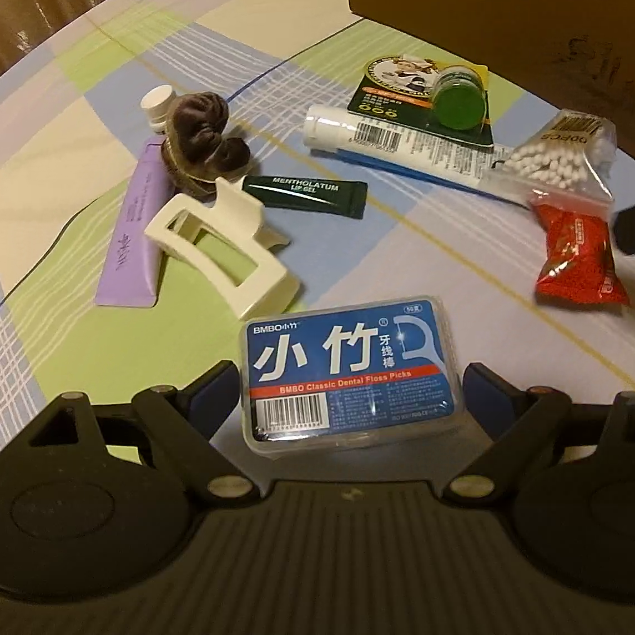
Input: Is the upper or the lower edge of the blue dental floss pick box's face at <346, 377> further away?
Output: upper
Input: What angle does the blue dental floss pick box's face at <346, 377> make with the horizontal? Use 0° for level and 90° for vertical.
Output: 1°
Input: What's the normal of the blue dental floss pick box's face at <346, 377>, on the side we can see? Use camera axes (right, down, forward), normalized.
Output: (-0.17, -0.38, -0.91)
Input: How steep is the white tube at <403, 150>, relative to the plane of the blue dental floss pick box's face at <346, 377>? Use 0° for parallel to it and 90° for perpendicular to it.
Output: 10°
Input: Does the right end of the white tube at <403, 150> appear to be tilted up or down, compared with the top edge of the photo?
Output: down
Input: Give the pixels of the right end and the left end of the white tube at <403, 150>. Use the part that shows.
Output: <501, 182> and <304, 123>
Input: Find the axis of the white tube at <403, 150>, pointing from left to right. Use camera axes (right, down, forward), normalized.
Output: (0.94, 0.31, -0.12)
